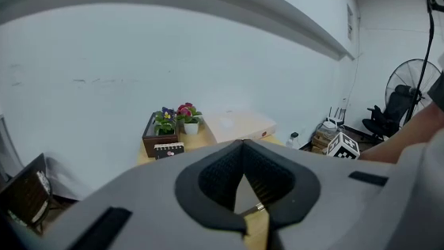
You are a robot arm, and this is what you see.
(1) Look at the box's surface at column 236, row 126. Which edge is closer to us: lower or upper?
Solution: The lower edge
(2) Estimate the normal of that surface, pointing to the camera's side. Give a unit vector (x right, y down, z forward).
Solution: [0.03, -0.85, -0.52]
